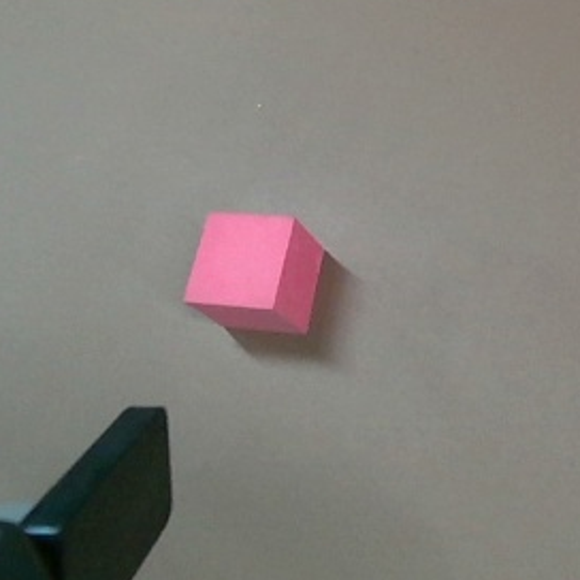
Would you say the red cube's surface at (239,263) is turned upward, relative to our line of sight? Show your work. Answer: Normal (right, down, forward): [-0.36, -0.30, -0.88]
Result: yes
